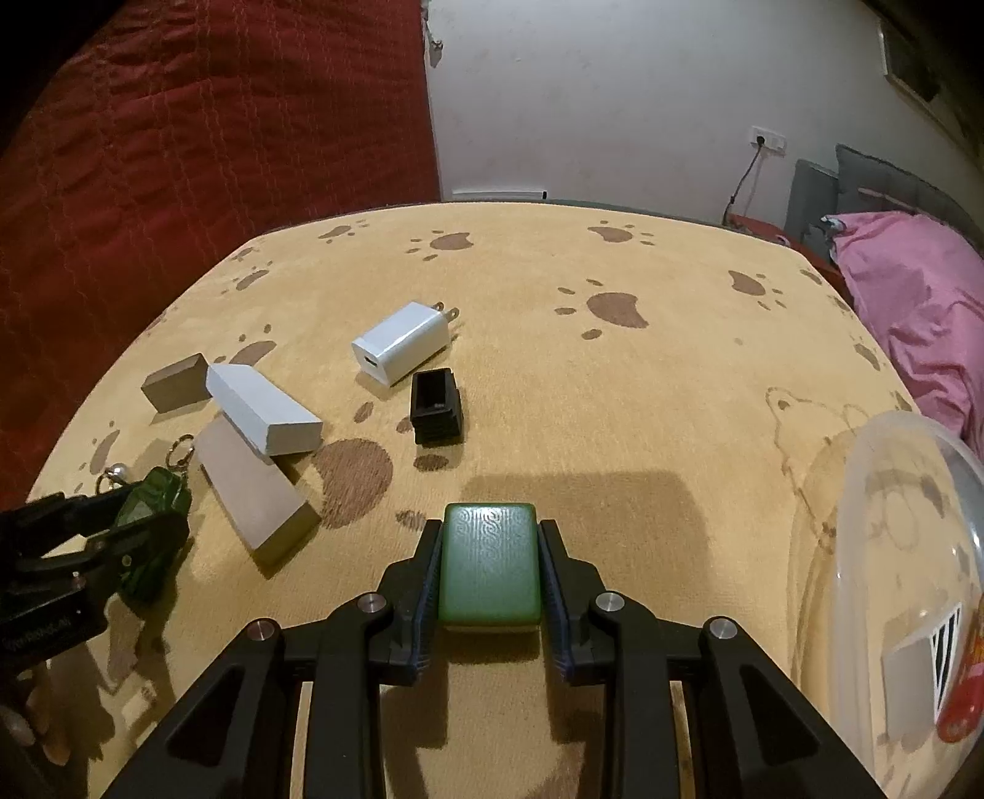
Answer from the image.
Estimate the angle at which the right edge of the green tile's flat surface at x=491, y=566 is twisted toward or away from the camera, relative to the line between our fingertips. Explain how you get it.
Normal (right, down, forward): (-0.07, -0.72, -0.69)
Line between the fingertips: (1.00, 0.00, 0.00)
Result: 4 degrees toward the camera
